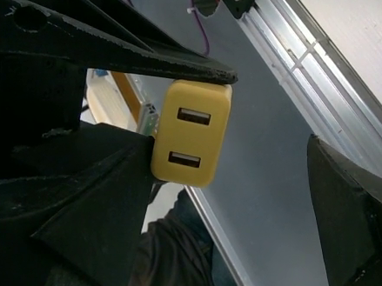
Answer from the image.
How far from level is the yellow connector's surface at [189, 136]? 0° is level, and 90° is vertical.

54 deg

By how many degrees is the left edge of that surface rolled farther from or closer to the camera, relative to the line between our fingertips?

Closer by 2 deg

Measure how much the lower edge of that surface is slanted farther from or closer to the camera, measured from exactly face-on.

Farther by 16 deg

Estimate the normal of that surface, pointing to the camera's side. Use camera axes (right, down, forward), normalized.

x=-0.12, y=0.30, z=-0.95

